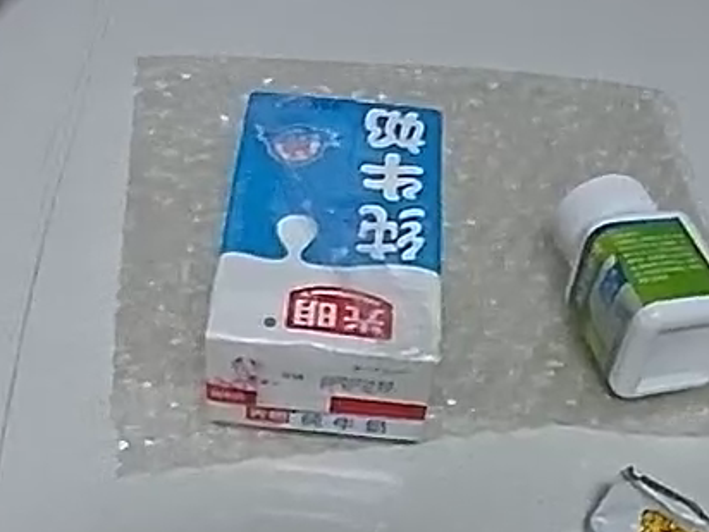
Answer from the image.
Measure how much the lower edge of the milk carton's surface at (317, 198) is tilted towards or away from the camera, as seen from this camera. towards by 46°
